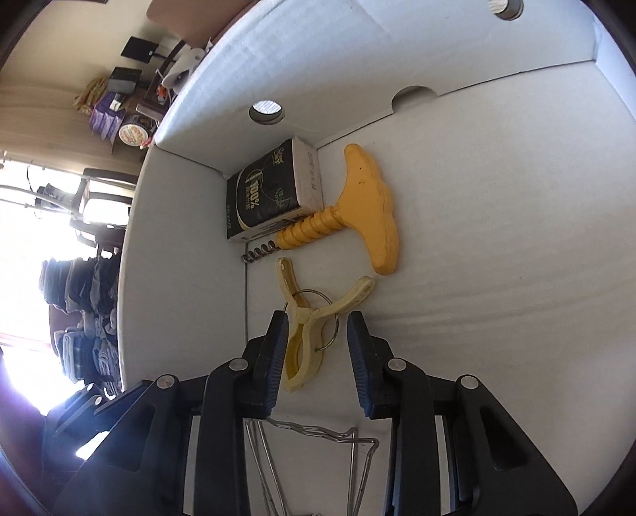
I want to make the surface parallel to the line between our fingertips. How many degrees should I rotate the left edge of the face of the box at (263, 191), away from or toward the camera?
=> turn it toward the camera by 36 degrees
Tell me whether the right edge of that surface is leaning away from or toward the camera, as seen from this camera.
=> toward
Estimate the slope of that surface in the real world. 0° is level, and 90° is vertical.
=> 5 degrees
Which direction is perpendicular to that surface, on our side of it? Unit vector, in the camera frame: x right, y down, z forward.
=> (-0.58, -0.04, -0.81)
